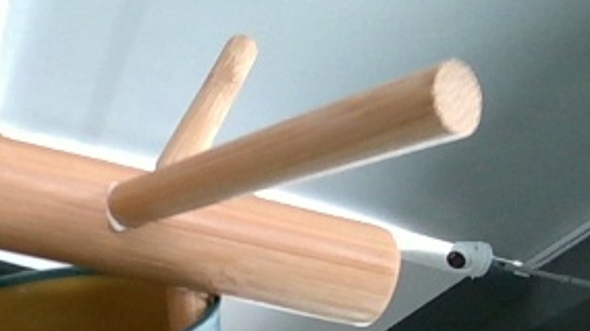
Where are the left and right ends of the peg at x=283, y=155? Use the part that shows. x=106, y=210 and x=482, y=93
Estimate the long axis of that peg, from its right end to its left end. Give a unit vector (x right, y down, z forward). (-0.75, 0.20, 0.62)
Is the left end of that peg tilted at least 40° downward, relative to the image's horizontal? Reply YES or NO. NO
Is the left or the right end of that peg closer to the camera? The right end.
